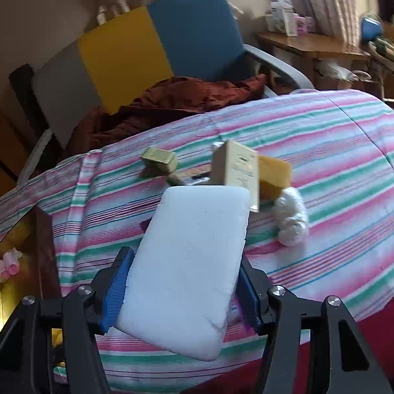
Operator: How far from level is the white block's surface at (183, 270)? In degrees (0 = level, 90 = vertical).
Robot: 7 degrees.
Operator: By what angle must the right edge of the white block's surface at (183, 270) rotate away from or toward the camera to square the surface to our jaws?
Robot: Turn it 13 degrees away from the camera.
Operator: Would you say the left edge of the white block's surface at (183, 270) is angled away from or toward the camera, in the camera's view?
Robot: Away from the camera.
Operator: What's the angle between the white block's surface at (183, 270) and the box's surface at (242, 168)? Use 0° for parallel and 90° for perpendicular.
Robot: 41 degrees.
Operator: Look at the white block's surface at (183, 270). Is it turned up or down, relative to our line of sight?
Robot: Up.
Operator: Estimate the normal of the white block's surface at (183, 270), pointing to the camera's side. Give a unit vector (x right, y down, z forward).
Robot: (-0.17, -0.66, -0.73)
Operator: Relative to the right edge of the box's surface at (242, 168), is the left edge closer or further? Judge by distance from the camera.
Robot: Closer.
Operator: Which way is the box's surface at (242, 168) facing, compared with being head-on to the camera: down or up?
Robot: Up.
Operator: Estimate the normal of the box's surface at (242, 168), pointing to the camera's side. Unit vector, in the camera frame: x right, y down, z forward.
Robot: (0.42, -0.30, -0.86)
